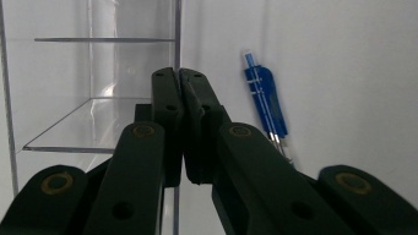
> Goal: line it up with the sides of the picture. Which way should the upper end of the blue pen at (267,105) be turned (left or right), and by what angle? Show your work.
Ends: upper (249,51); lower (286,163)
Result: turn it 19 degrees right
